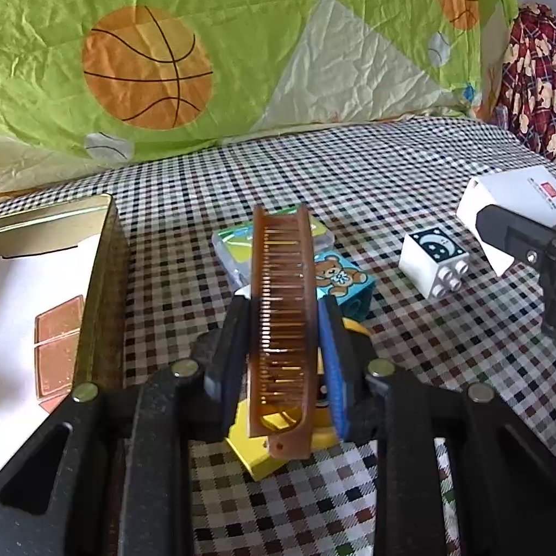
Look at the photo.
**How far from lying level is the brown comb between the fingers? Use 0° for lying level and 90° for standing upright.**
31 degrees.

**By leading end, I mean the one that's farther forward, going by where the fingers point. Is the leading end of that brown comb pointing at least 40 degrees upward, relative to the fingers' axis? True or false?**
True.

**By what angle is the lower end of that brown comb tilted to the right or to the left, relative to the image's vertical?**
0 degrees.

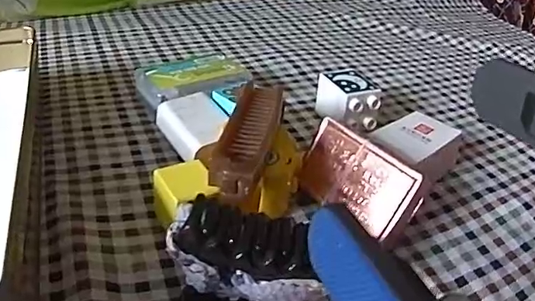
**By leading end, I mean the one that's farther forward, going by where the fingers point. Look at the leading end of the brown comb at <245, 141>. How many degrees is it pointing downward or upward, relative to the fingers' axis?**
11 degrees upward.

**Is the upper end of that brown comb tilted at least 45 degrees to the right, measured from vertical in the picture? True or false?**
False.

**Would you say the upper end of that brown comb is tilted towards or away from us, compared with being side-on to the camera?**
Away from us.

